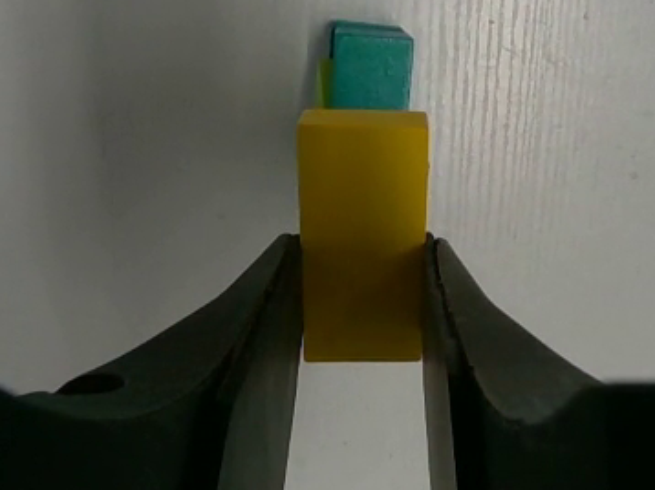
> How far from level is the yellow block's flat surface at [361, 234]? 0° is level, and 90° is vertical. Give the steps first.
Normal (right, down, forward): [-0.03, 0.41, -0.91]
Up: [-0.02, 0.37, -0.93]
Result: 3 degrees.
